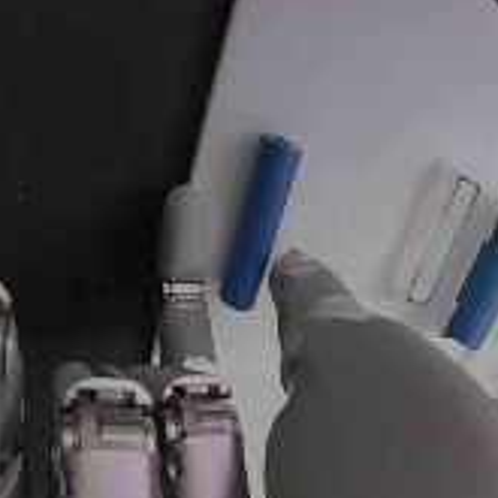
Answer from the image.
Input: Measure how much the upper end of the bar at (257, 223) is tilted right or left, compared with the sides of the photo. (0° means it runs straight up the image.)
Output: right by 17°
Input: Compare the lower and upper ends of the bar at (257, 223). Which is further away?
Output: lower
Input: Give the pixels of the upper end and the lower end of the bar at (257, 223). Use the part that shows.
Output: (283, 138) and (232, 307)
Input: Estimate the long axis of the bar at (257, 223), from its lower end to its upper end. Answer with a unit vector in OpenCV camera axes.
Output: (0.33, -0.87, -0.36)
